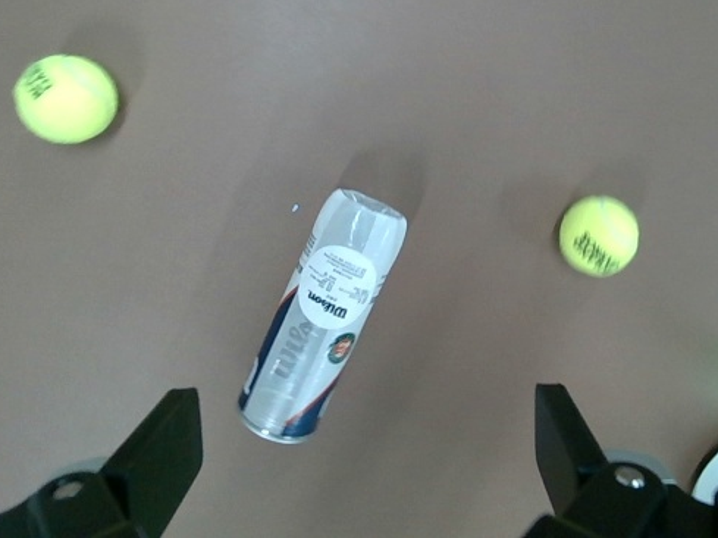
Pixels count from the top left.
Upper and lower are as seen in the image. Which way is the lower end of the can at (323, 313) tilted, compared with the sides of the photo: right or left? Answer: Left
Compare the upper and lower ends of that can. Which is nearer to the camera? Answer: The upper end
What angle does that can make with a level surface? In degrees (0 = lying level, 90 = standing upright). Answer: 2 deg
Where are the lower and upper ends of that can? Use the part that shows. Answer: (267, 439) and (374, 199)
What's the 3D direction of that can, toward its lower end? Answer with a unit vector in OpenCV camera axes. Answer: (-0.40, 0.89, 0.24)
